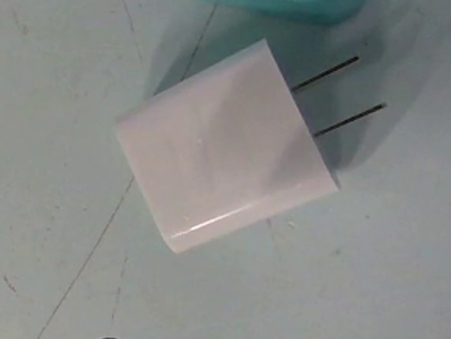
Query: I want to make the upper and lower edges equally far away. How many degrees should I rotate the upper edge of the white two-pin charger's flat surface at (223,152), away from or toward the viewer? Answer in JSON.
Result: {"turn": "none", "degrees": 0}
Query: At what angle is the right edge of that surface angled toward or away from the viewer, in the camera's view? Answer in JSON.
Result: {"direction": "toward", "degrees": 9}
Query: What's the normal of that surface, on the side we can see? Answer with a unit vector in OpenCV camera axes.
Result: x=-0.16, y=0.03, z=-0.99
